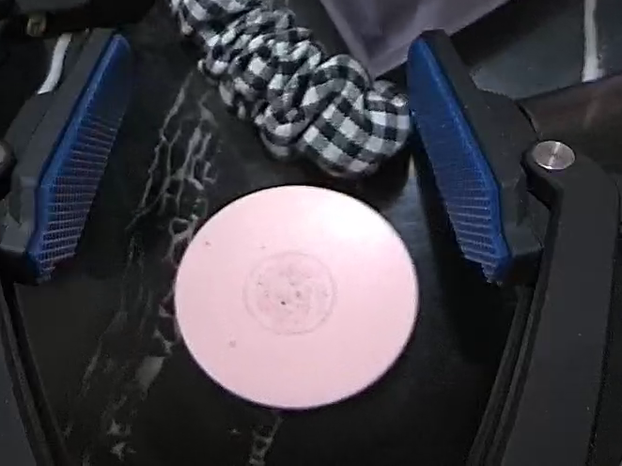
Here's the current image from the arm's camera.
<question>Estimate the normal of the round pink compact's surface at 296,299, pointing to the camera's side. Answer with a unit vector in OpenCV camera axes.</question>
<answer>(-0.17, -0.08, -0.98)</answer>
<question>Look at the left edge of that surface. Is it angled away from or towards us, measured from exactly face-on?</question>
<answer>away</answer>
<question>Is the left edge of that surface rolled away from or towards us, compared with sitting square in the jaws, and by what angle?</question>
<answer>away by 14 degrees</answer>
